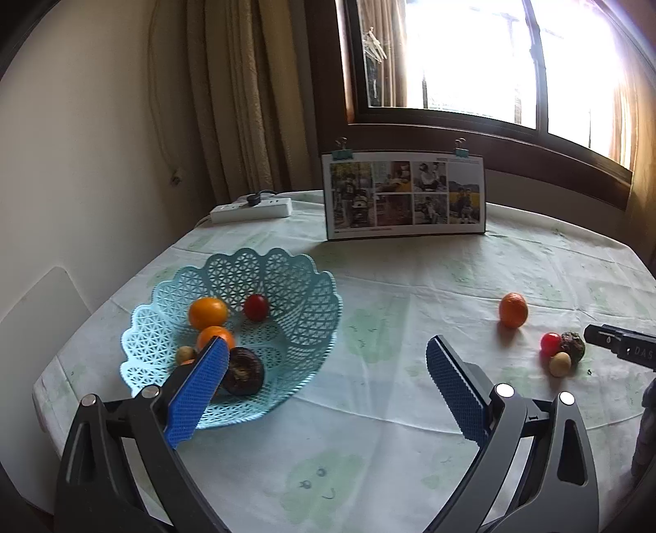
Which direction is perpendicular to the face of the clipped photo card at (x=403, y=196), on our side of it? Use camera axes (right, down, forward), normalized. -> x=-0.02, y=0.28, z=-0.96
